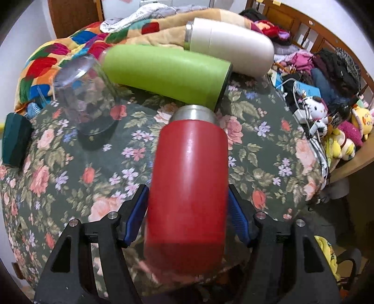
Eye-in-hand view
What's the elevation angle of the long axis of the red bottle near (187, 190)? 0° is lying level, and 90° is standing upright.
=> 4°.
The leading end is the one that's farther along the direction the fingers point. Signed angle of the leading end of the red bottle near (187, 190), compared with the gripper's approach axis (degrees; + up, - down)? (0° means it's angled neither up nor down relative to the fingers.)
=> 56
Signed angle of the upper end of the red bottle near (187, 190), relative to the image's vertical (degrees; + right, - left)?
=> 7
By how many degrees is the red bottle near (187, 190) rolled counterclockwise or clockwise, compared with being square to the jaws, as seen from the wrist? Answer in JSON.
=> {"direction": "clockwise", "degrees": 8}
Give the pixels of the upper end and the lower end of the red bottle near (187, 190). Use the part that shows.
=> (197, 105) and (177, 274)
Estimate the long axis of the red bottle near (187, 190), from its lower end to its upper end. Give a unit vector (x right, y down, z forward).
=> [0.12, -0.94, 0.31]
